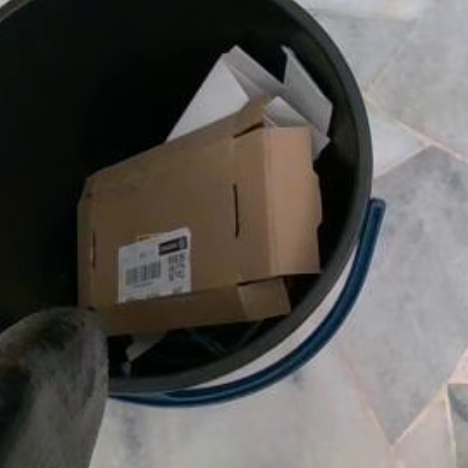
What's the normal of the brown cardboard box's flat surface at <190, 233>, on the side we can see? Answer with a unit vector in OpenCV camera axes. [-0.71, -0.05, -0.70]
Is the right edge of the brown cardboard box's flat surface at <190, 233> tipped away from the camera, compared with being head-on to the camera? no
